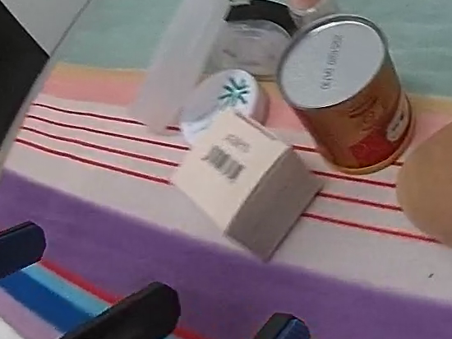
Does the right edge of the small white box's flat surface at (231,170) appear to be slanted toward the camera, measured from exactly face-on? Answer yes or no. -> Yes.
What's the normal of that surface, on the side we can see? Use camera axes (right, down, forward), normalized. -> x=-0.52, y=-0.42, z=-0.74
